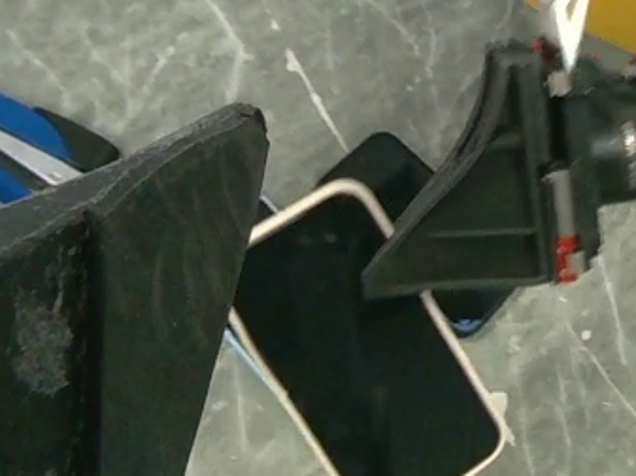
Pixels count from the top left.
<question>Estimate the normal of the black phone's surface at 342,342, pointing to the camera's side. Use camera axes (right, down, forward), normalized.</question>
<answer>[0.20, -0.13, -0.97]</answer>
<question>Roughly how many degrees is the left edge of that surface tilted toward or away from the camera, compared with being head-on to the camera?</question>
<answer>13° toward</answer>
